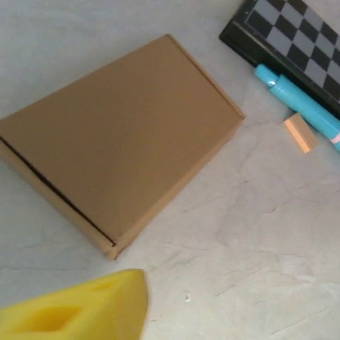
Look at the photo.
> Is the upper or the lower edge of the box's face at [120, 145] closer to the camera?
The lower edge
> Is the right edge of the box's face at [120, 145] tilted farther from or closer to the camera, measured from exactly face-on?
Farther from the camera
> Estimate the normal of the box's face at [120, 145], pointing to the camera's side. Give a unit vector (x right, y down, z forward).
[0.33, -0.32, -0.89]
